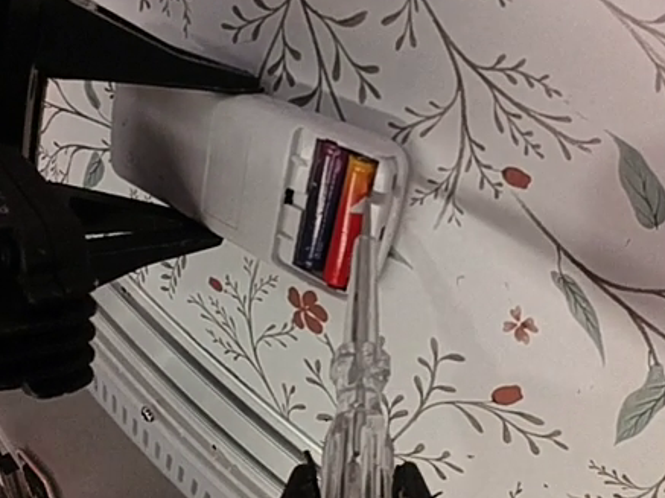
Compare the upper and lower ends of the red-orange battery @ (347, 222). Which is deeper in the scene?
Lower
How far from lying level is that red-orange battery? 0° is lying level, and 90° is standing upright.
0 degrees
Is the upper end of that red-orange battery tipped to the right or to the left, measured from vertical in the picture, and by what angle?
13 degrees right
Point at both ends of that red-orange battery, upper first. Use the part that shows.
(362, 156) and (332, 287)
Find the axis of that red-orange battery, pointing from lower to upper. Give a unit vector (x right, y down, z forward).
(0.20, -0.88, -0.44)
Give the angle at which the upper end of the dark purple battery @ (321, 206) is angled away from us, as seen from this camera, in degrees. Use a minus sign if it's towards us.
-24
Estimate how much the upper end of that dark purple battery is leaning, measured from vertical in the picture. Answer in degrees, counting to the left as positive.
-13
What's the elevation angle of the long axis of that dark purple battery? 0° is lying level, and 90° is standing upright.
1 degree
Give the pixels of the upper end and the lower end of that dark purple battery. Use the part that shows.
(335, 142) and (306, 270)
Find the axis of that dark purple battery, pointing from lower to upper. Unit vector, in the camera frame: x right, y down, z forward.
(0.21, -0.86, -0.46)
